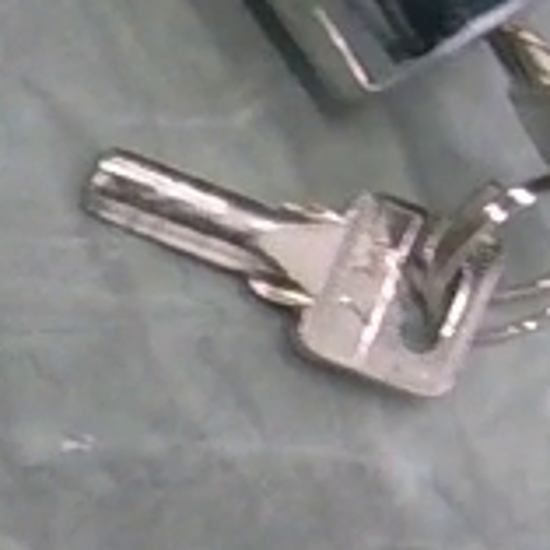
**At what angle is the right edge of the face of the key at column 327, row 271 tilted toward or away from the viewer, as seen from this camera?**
24° away

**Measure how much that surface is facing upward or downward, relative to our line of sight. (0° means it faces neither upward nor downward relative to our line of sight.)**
7° up

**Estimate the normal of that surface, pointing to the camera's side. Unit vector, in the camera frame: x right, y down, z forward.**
(0.38, -0.12, -0.92)

